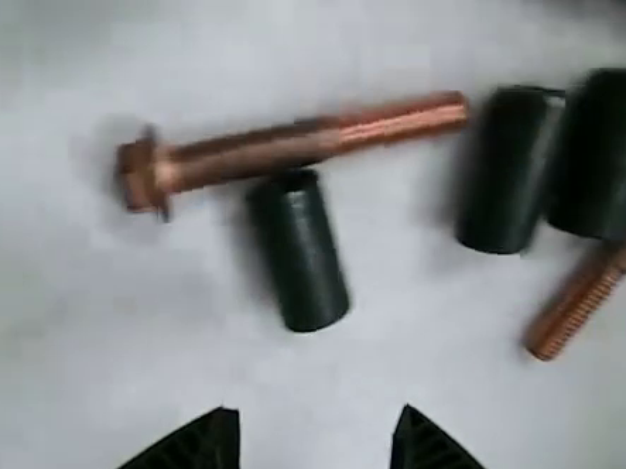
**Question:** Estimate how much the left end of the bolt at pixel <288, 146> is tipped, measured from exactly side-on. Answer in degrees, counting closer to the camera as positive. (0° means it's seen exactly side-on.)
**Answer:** 6

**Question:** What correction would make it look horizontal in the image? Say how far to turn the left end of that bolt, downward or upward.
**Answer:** turn it upward by 13 deg

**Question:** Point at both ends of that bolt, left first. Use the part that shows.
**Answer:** <117, 183> and <468, 105>

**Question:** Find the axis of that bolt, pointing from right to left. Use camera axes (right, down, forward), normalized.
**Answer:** [-0.97, 0.21, -0.10]

